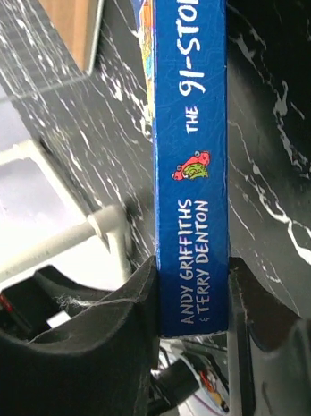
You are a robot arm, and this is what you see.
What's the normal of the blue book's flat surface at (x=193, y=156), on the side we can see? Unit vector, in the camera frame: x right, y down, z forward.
x=-0.06, y=0.11, z=-0.99

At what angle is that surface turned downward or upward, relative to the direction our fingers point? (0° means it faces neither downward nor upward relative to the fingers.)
42° up.

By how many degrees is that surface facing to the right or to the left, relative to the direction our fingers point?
6° right.

